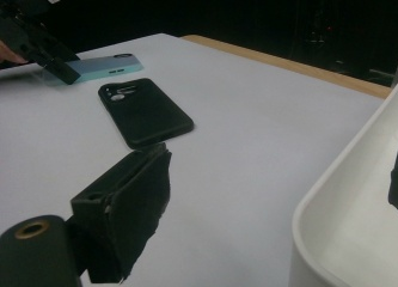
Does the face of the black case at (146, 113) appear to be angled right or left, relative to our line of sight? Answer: Left
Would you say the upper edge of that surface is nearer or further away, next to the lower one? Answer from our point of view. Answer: Further away
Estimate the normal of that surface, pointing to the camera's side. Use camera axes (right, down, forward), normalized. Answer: [-0.11, -0.79, -0.61]
